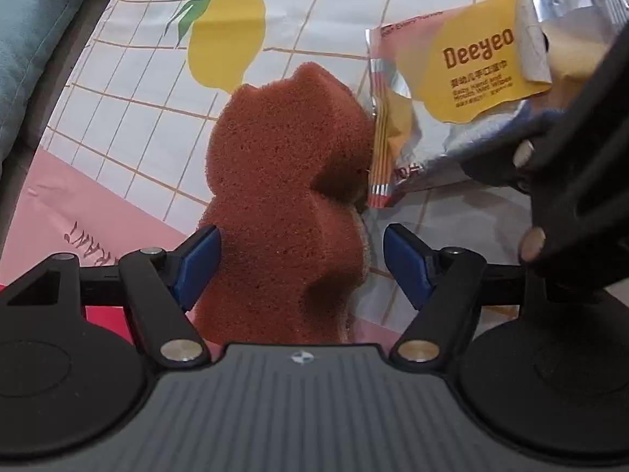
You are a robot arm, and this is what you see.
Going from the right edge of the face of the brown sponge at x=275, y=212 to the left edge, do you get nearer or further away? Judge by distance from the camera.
further away
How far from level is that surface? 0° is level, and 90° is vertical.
5 degrees
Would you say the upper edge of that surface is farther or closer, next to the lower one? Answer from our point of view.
farther
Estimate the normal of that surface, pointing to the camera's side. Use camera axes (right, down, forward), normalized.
x=-0.53, y=-0.13, z=-0.84
